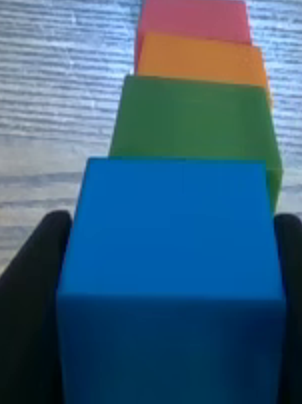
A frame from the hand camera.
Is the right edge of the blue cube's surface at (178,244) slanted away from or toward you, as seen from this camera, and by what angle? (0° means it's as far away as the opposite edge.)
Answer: Away from me by 3 deg
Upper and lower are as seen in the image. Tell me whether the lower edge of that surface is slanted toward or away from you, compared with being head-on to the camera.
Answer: Toward me
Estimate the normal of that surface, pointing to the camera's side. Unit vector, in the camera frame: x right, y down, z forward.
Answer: x=0.02, y=-0.69, z=-0.72
